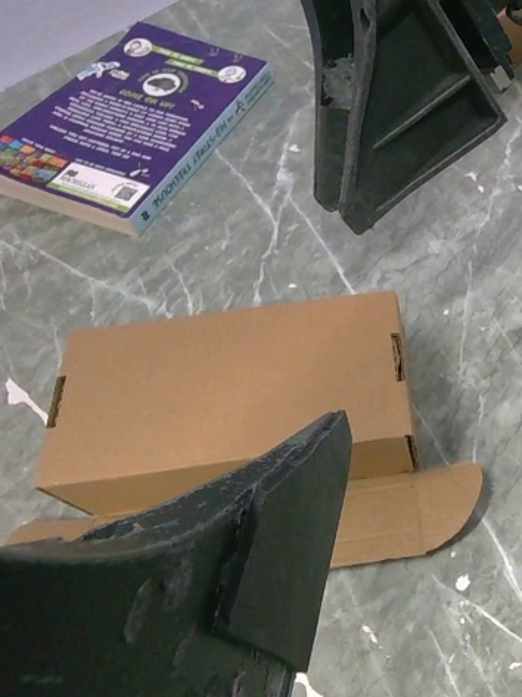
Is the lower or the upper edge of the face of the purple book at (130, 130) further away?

upper

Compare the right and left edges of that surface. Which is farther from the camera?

left

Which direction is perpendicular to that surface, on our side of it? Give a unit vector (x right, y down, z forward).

[-0.24, -0.51, -0.83]

